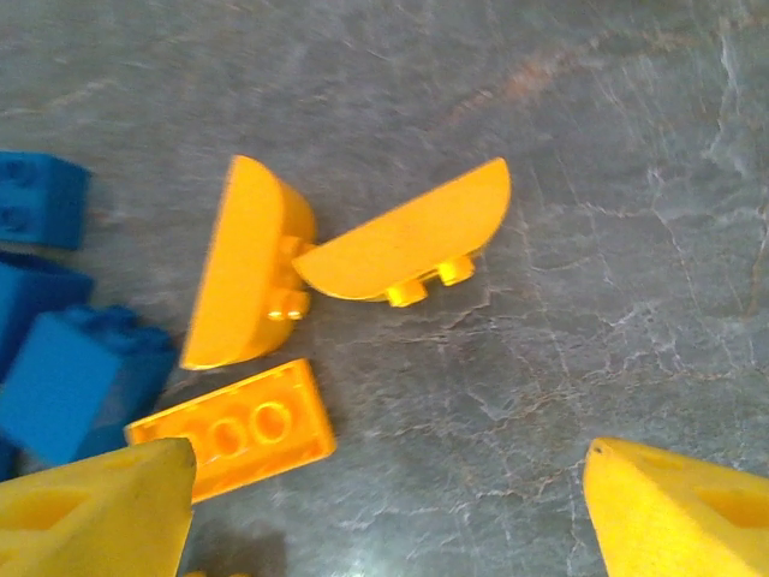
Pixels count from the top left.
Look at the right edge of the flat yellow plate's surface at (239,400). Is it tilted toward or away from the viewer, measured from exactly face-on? toward
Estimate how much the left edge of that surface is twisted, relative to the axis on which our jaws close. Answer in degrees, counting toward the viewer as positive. -8
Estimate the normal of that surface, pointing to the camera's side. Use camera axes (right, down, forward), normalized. x=-0.14, y=-0.02, z=-0.99
